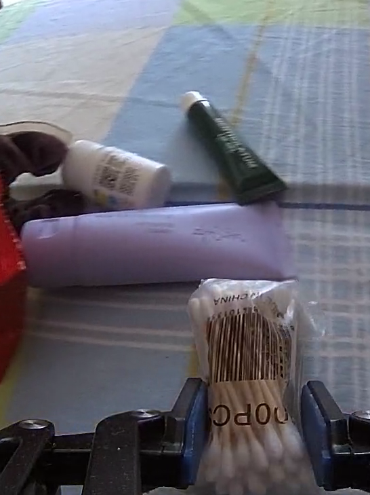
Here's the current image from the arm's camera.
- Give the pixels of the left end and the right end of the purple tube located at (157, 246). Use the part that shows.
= (21, 254) and (294, 239)
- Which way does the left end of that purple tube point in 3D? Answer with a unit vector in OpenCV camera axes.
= x=-0.99, y=0.05, z=-0.13
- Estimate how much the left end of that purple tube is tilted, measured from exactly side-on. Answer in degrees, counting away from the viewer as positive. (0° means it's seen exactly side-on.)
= -5
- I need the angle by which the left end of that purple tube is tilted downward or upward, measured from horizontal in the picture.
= 3° downward
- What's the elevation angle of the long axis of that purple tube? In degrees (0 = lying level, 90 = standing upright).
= 12°
